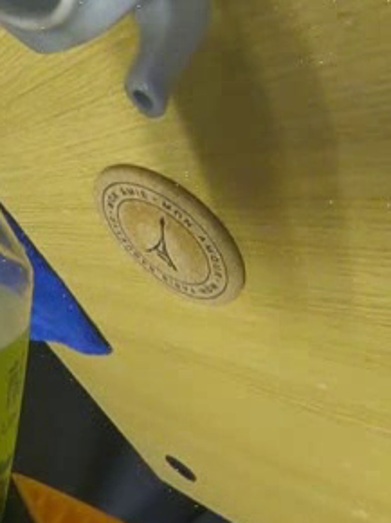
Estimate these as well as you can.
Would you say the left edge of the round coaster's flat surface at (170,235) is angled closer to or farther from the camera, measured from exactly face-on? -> farther from the camera
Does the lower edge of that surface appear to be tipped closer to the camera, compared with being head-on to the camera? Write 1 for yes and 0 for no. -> 0
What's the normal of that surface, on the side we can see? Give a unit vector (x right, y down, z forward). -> (-0.53, 0.68, -0.51)
